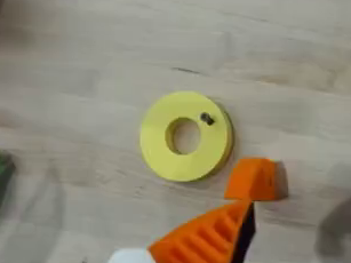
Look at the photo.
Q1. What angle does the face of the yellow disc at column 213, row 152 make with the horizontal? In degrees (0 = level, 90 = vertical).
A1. 1°

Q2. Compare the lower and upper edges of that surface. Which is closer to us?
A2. lower

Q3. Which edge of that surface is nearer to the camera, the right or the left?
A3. right

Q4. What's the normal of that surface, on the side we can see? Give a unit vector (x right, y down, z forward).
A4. (-0.45, -0.18, -0.87)

